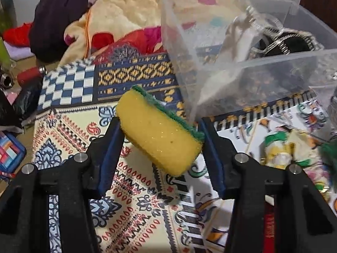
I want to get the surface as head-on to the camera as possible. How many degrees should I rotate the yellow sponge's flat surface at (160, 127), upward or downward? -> Turn it 26 deg downward.
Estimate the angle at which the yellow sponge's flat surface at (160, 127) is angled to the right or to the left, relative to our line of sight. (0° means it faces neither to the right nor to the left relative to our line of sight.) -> 5 deg to the left.
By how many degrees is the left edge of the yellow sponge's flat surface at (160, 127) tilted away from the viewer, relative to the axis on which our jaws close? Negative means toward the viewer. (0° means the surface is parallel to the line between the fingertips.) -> 5
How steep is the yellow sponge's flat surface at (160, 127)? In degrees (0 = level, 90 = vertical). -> 5 deg.
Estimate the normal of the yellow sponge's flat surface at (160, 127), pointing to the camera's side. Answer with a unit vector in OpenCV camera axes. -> x=-0.04, y=-0.44, z=-0.90
